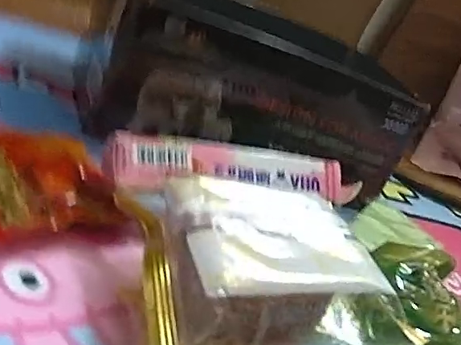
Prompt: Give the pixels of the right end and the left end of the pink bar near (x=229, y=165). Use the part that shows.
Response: (x=354, y=179) and (x=103, y=154)

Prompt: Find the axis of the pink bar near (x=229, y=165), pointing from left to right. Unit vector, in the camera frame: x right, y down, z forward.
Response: [0.88, 0.08, 0.48]

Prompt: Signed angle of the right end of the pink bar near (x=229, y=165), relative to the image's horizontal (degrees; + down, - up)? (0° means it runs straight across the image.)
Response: 6

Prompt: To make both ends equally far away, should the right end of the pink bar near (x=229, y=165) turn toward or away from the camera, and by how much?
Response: Turn it toward the camera by 30°.

